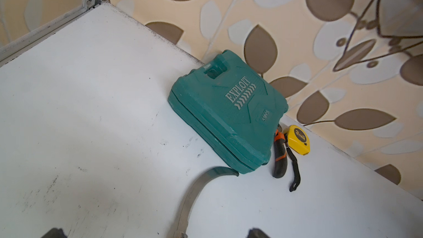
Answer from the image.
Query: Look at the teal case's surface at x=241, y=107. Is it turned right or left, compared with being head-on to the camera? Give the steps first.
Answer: Normal (right, down, forward): (0.56, -0.58, -0.59)
Result: right
